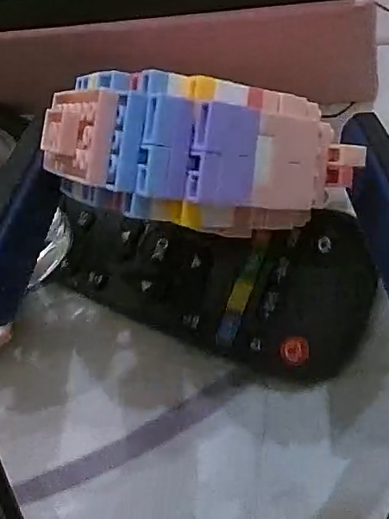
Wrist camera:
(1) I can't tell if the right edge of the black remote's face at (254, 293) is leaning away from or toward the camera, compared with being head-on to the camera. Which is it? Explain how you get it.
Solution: Normal (right, down, forward): (-0.29, -0.09, -0.95)
Result: Toward the camera
